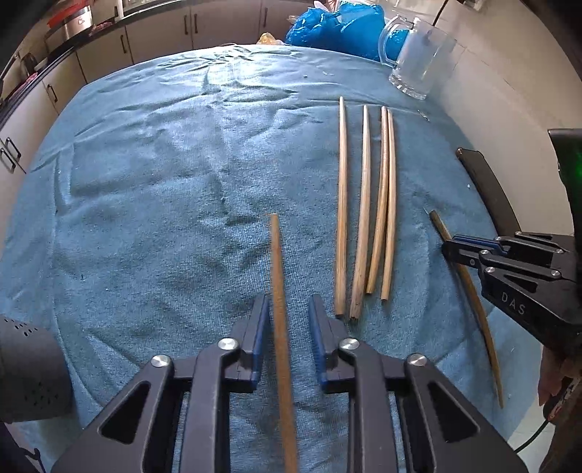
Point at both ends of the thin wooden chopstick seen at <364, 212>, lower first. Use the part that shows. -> <352, 319> and <365, 105>
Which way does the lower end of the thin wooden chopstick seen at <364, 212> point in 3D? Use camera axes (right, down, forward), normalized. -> x=-0.22, y=0.88, z=-0.43
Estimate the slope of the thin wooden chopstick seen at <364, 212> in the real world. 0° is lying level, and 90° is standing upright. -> 0°.
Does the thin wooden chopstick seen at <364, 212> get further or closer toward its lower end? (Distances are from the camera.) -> Closer.
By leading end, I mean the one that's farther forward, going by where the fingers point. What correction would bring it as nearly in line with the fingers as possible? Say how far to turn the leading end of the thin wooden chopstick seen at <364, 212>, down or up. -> Turn it 51° down.
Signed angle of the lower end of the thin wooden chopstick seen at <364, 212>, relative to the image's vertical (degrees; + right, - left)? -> -3
